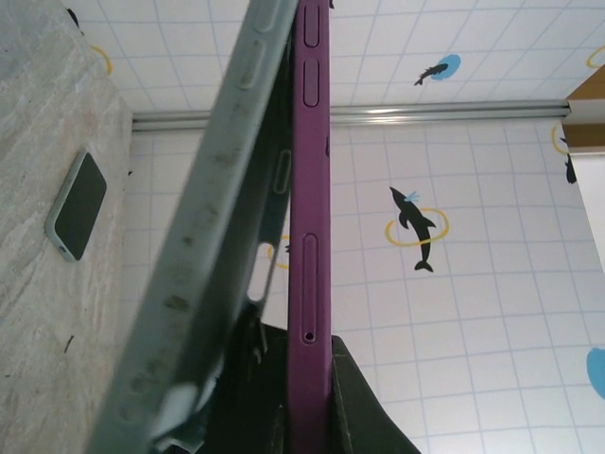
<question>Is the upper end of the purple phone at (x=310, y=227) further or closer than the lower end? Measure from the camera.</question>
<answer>Further</answer>
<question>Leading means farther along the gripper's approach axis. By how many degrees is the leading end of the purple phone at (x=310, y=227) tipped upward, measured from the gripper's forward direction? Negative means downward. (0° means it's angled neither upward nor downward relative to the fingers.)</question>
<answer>49</answer>
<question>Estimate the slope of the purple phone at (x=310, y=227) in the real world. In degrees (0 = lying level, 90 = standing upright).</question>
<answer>5 degrees</answer>
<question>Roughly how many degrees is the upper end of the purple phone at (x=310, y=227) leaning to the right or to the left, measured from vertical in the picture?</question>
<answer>0 degrees</answer>
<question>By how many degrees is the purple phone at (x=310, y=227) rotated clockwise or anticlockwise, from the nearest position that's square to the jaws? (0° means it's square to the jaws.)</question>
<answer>1 degree clockwise</answer>
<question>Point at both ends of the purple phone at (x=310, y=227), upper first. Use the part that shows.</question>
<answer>(x=311, y=0) and (x=309, y=453)</answer>
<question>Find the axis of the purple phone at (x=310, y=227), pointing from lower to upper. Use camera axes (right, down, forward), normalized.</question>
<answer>(0.01, -0.97, 0.24)</answer>
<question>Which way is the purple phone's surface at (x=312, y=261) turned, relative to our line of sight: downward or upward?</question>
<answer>Up</answer>
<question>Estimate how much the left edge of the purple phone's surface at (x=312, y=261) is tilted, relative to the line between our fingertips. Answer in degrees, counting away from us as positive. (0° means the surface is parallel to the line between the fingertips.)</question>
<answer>-5</answer>
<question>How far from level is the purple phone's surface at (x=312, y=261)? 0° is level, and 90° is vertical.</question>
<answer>89 degrees</answer>
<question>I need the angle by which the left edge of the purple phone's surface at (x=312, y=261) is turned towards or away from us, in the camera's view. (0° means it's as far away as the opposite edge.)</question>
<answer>6 degrees towards</answer>
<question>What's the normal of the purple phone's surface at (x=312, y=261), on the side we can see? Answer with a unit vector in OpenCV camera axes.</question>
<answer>(0.08, -0.23, -0.97)</answer>
